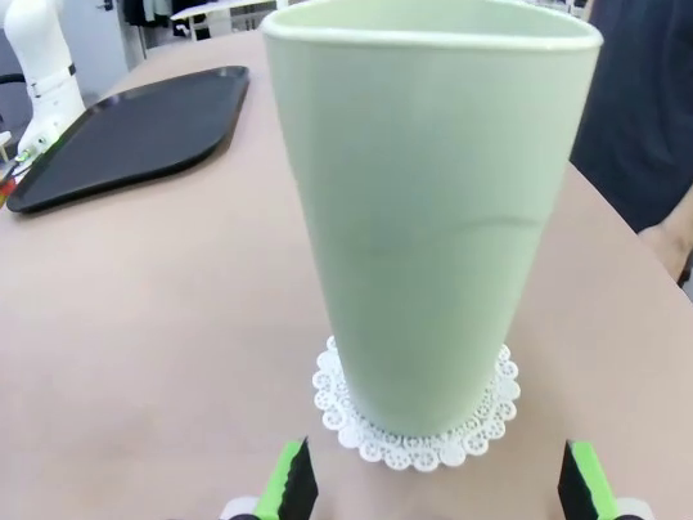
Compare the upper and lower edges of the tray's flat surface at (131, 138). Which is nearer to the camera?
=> The lower edge.
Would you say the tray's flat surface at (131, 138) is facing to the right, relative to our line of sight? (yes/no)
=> No.
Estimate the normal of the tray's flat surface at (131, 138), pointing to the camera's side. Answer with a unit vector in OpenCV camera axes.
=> x=-0.09, y=-0.78, z=-0.62
